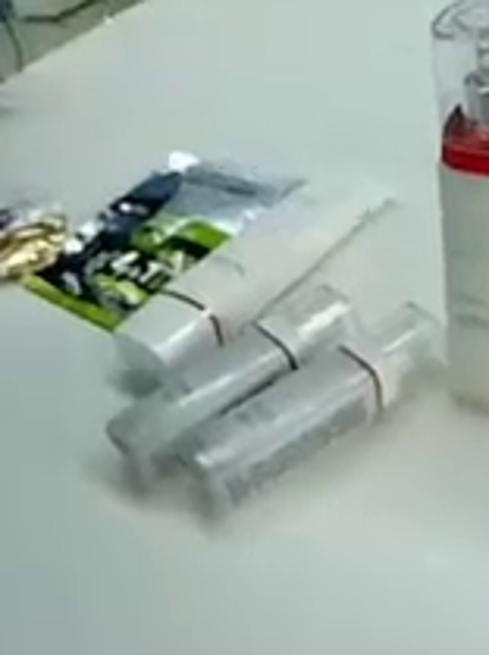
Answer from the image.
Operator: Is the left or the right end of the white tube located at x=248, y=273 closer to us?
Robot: the left end
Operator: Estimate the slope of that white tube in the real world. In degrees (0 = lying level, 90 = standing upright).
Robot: 8°
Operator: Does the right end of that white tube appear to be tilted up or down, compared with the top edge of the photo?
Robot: up
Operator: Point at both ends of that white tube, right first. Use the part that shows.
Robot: x=371, y=175 and x=124, y=367
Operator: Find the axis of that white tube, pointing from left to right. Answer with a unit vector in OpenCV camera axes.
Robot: (0.62, -0.54, 0.57)
